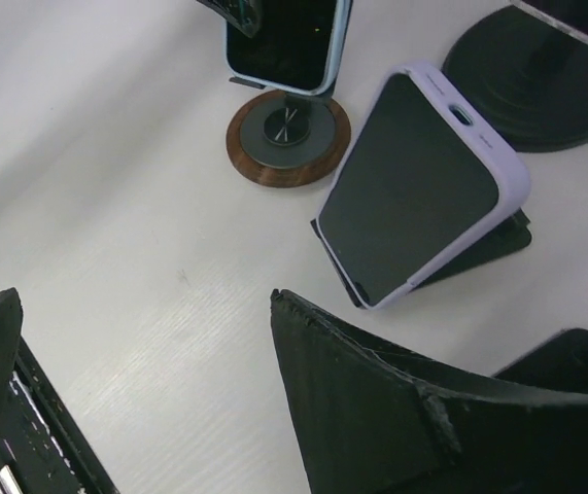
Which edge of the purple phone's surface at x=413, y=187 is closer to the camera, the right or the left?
right

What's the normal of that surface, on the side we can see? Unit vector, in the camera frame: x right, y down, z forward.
[-0.87, 0.37, -0.33]

